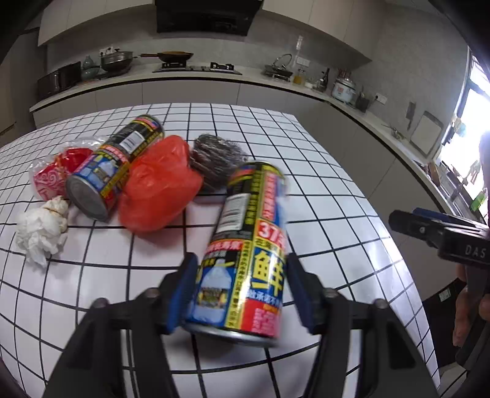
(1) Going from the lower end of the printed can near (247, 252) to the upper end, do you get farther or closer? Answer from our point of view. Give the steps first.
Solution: Ends: upper (263, 162); lower (228, 340)
Axis, lower to upper (right, down, forward): [0.17, -0.69, 0.71]
Result: farther
